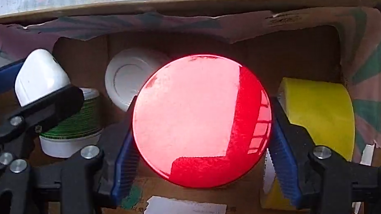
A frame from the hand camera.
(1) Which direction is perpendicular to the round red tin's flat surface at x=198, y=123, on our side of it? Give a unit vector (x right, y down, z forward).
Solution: x=-0.12, y=-0.21, z=-0.97
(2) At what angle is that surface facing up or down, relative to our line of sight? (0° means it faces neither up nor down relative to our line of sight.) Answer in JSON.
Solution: {"direction": "up", "degrees": 9}
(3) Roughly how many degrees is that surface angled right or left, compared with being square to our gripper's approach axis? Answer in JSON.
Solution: {"direction": "left", "degrees": 6}
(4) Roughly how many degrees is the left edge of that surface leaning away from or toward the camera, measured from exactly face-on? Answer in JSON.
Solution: {"direction": "away", "degrees": 5}
